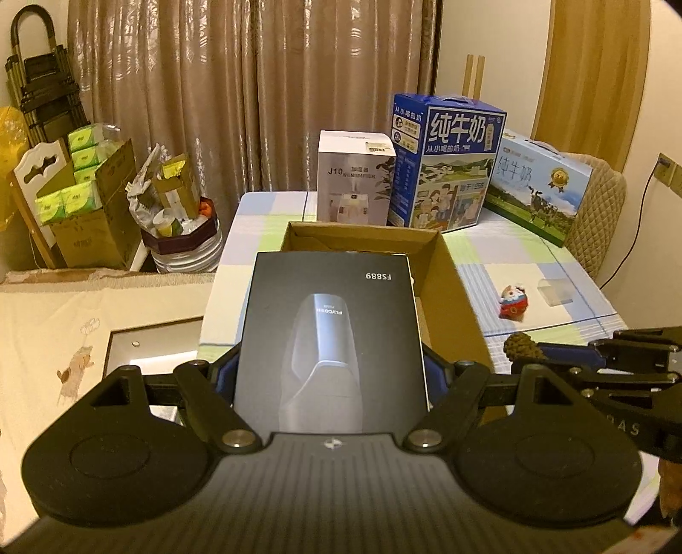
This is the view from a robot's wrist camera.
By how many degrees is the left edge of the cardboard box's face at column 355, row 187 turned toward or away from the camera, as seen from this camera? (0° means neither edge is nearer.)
4° toward the camera.
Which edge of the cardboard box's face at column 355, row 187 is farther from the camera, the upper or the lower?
The lower edge.
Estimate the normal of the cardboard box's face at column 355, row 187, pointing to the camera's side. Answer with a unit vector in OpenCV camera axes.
[0.03, 0.66, -0.75]
